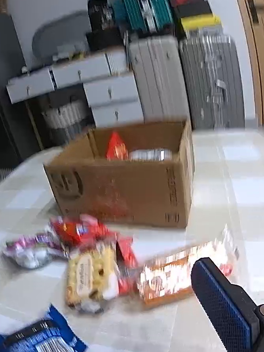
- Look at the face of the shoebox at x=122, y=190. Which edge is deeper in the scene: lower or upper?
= lower
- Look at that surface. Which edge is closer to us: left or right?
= right
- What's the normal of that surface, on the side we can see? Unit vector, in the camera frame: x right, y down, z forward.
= [-0.33, 0.50, -0.80]
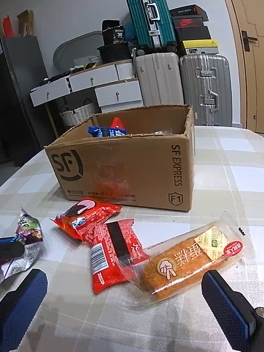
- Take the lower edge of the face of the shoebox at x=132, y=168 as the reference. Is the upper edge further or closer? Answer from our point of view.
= closer
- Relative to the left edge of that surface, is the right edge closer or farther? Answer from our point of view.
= closer
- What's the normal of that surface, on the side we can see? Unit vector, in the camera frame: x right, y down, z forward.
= [-0.35, 0.53, -0.77]
